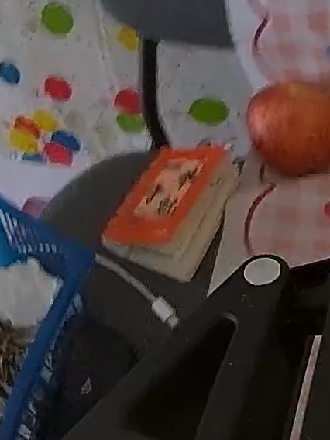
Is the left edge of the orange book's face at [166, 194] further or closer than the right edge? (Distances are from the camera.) Further.
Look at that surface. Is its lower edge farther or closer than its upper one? Closer.
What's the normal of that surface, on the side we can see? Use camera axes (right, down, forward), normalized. (-0.48, -0.69, -0.54)
